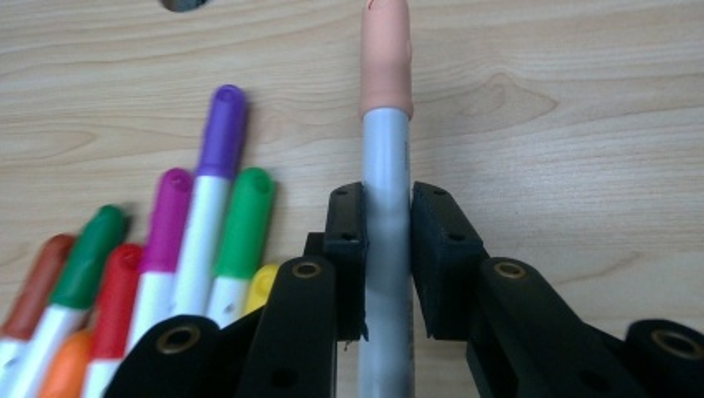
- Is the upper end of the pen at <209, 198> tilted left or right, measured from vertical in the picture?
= Right.
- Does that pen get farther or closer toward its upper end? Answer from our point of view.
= Farther.
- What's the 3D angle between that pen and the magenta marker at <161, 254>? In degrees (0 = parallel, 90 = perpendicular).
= 1 deg.
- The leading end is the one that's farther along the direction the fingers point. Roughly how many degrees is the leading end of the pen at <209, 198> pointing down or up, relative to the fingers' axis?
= Up by 57 deg.
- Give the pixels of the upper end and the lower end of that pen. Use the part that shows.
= <235, 87> and <183, 315>
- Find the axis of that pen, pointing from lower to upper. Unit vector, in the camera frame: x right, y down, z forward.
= (0.11, -0.96, 0.27)
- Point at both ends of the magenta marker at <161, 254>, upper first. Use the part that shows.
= <181, 169> and <140, 349>
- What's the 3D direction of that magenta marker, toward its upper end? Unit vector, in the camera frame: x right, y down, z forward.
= (0.09, -0.96, 0.27)
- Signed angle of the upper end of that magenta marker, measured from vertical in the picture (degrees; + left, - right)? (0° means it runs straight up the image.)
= -13
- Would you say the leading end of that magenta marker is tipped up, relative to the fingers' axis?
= Yes.
